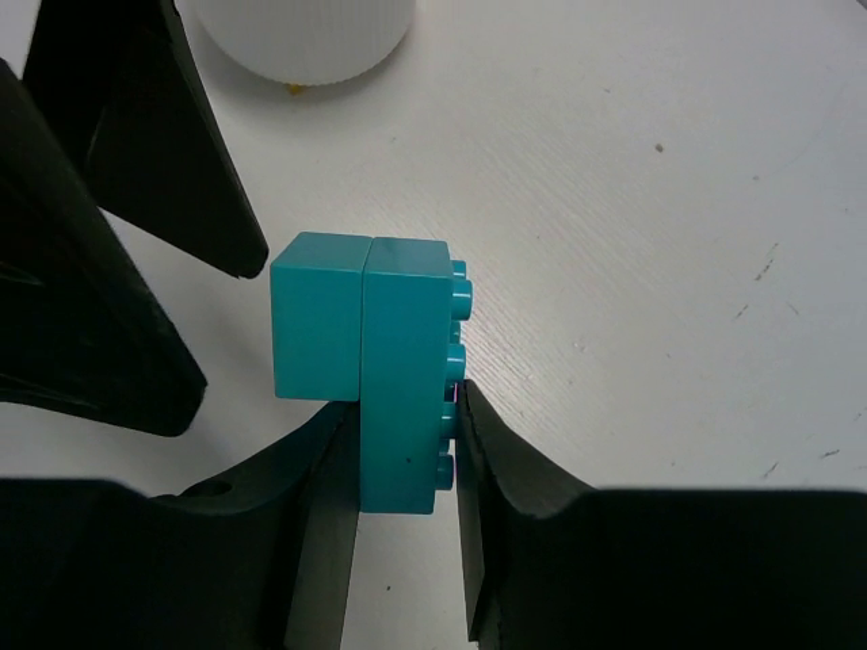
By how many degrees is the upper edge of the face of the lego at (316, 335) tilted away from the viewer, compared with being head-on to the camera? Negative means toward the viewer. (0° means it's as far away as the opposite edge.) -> -22
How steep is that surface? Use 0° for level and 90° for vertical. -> 32°
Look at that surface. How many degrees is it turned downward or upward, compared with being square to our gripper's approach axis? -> 29° up
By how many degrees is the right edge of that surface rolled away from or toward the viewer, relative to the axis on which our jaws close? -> 4° away
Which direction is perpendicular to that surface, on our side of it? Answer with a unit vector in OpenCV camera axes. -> [0.06, 0.36, -0.93]
